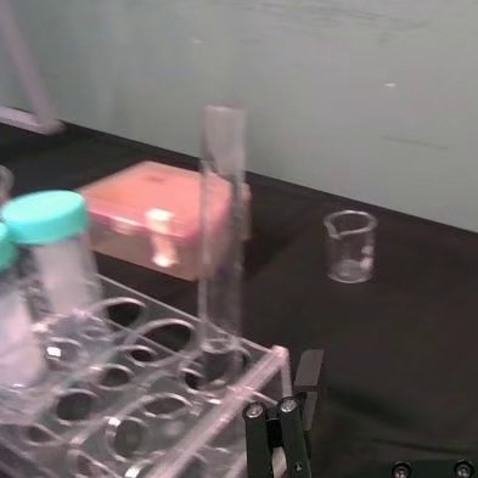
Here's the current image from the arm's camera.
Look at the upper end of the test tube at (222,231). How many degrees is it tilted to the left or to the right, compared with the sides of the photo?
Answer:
1° right.
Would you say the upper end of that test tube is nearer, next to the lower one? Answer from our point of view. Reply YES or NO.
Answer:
YES
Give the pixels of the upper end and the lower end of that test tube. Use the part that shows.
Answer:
(224,106) and (220,360)
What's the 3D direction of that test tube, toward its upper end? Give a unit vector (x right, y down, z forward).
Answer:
(0.01, -0.96, -0.28)
